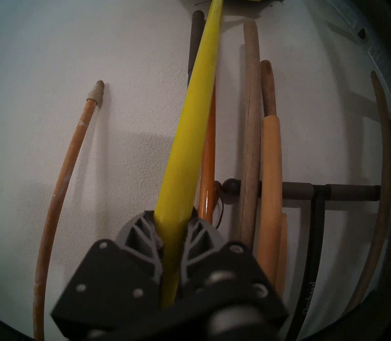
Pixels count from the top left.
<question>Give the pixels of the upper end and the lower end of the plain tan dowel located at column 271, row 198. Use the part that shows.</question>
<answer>column 269, row 115 and column 264, row 285</answer>
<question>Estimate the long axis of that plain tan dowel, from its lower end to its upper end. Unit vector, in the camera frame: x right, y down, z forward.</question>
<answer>x=0.14, y=-0.93, z=0.33</answer>
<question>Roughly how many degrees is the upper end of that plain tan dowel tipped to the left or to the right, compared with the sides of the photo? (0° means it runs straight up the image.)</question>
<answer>To the right by 2°</answer>
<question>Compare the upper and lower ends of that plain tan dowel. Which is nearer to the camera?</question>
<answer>The lower end</answer>
